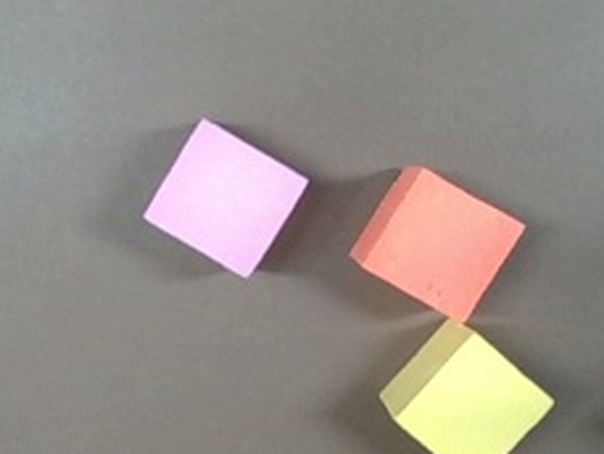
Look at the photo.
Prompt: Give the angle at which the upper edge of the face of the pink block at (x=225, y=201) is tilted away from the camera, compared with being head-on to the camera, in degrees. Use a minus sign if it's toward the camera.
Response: -3

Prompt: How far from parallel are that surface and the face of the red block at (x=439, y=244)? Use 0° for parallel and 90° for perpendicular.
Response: 1 degree

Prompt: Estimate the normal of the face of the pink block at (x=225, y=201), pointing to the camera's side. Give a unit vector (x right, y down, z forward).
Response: [0.07, 0.08, -0.99]

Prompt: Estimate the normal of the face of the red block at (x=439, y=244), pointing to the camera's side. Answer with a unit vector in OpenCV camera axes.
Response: [0.06, 0.07, -1.00]

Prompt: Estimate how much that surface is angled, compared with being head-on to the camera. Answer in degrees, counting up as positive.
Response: -5

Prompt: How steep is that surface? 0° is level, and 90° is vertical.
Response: 0 degrees

